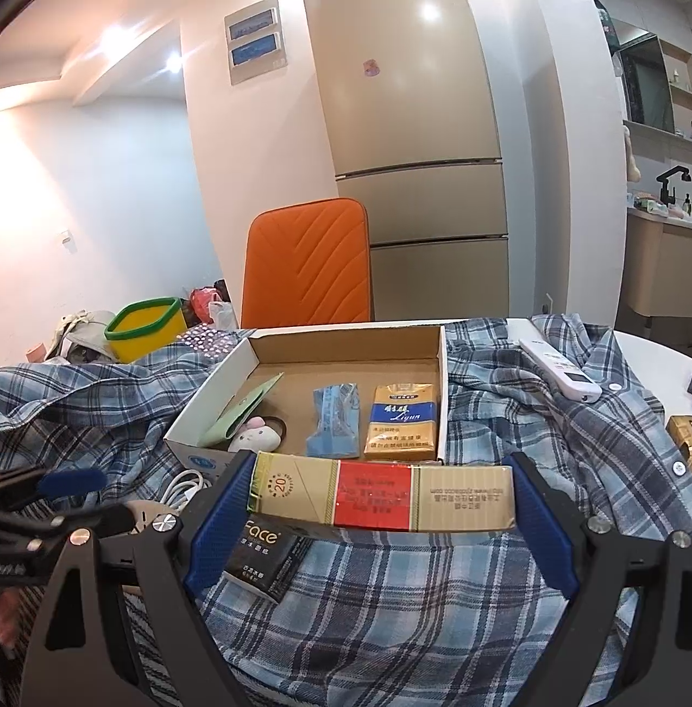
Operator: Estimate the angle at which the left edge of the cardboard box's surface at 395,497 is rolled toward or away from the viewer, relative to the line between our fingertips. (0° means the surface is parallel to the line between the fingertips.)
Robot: away from the viewer by 1 degree
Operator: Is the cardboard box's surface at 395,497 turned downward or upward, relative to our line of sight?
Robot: upward
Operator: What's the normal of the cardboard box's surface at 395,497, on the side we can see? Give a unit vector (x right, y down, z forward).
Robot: [-0.09, -0.63, -0.77]
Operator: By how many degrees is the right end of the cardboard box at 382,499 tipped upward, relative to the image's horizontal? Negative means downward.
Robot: -1
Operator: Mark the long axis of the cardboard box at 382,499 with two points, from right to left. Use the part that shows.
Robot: 515,495 and 250,488
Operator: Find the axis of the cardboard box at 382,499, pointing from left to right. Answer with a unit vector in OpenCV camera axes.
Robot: [0.99, 0.01, -0.14]
